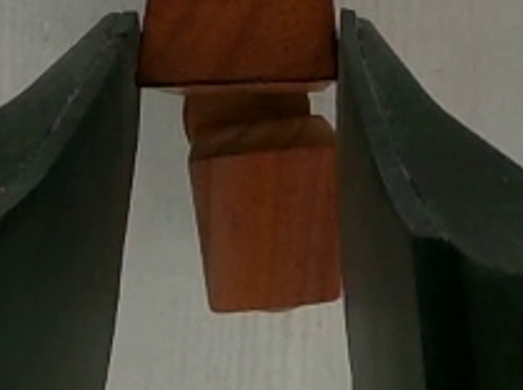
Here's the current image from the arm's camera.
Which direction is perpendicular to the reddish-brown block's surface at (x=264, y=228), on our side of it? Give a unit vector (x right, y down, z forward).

[0.08, 0.79, -0.61]

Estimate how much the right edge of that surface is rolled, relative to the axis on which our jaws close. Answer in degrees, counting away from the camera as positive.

6

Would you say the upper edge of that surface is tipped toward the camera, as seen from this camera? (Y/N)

Y

